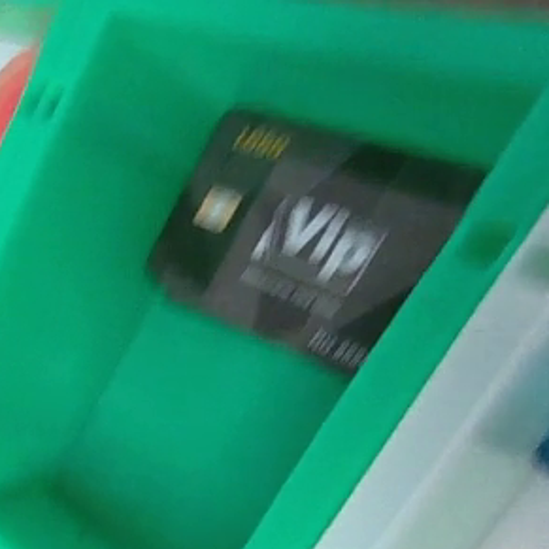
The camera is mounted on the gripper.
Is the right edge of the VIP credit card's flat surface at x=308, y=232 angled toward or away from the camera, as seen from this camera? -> Toward the camera
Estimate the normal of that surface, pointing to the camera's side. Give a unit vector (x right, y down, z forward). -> [-0.42, -0.22, -0.88]
